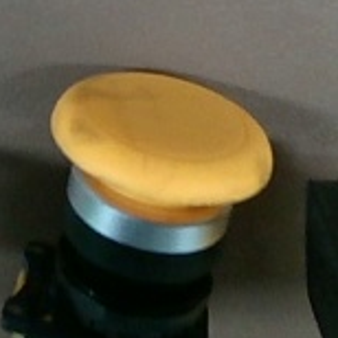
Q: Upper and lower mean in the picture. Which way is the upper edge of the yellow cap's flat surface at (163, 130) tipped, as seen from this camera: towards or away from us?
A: Away from us
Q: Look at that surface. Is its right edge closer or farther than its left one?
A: Farther
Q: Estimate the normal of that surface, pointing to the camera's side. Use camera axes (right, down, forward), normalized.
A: x=0.15, y=-0.81, z=-0.56
